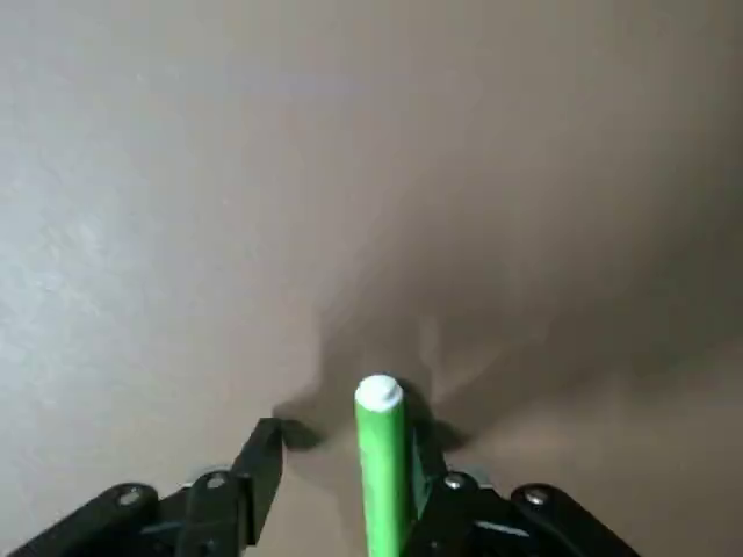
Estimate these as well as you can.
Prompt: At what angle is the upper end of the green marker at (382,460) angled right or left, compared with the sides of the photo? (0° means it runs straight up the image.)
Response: 4° left

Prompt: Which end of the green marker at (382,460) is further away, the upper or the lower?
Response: the lower end

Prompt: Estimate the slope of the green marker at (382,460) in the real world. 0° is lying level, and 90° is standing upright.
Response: 0°

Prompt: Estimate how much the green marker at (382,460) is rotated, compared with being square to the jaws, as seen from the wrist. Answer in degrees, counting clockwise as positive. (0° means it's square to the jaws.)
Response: -3

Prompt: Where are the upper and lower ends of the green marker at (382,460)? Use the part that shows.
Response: (377,375) and (388,556)

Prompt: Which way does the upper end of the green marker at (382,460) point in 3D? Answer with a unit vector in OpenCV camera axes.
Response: [-0.06, -0.94, -0.33]

